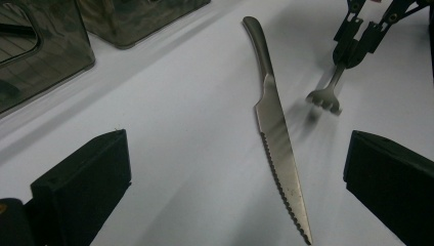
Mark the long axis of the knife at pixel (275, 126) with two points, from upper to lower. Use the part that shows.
(254, 14) and (298, 245)

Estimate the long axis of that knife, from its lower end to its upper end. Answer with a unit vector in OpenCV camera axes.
(0.00, -0.80, 0.60)

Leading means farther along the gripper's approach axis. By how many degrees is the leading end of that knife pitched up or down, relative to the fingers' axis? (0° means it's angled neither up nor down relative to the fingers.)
36° up

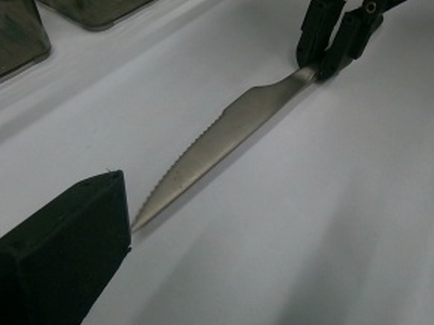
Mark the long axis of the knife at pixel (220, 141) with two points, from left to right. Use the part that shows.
(125, 225) and (313, 59)

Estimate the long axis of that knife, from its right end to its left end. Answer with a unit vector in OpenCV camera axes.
(-0.65, 0.61, -0.45)

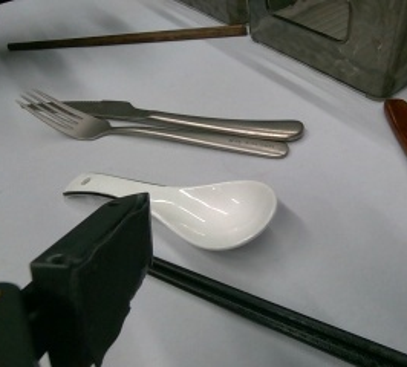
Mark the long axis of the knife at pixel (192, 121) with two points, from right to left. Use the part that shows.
(302, 135) and (66, 105)

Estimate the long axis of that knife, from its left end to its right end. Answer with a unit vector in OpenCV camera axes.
(0.88, 0.17, -0.44)

